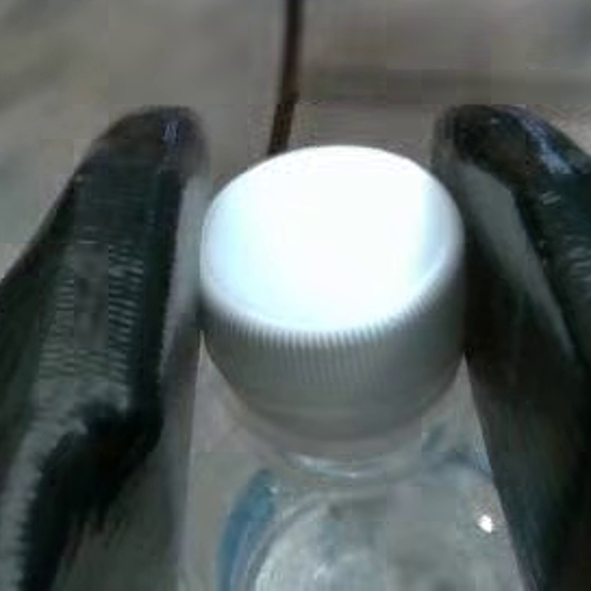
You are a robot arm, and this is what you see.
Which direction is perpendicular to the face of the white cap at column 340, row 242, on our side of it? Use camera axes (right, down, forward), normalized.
x=-0.12, y=-0.62, z=-0.78

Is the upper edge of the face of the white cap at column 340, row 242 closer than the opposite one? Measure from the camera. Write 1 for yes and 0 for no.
0

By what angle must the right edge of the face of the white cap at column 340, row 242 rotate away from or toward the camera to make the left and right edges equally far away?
Turn it away from the camera by 6 degrees

